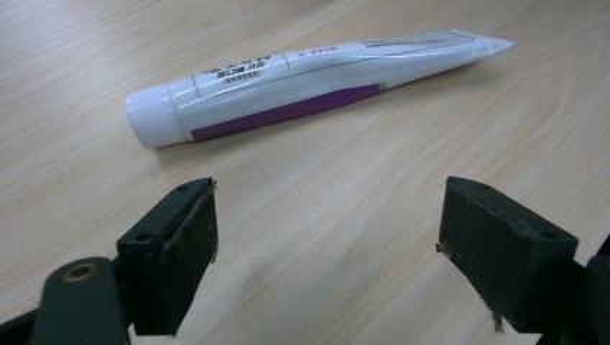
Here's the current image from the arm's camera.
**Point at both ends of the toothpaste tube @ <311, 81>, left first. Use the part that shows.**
<131, 126> and <511, 33>

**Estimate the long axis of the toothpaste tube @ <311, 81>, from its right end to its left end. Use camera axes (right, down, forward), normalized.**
x=-0.94, y=0.28, z=-0.18

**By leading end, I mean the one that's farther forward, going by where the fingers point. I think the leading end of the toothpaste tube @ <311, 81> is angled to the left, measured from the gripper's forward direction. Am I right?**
no

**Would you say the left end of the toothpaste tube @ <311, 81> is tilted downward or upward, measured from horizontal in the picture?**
down

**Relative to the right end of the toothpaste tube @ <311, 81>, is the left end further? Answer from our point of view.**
no

